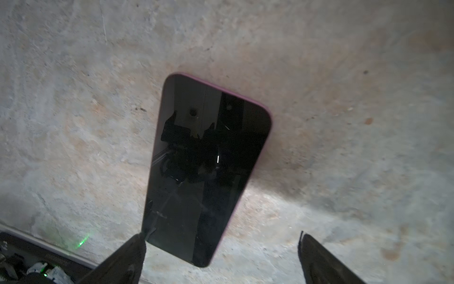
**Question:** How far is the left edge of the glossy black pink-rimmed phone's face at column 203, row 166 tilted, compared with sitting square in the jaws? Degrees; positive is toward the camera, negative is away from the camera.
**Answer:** -12

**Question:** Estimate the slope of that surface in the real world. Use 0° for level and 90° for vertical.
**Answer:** 1 deg.

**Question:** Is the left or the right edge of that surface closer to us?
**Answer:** Right.

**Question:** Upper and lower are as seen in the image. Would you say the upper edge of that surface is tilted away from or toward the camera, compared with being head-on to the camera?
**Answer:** Toward.

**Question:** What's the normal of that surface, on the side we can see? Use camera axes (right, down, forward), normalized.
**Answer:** [-0.16, 0.29, -0.94]

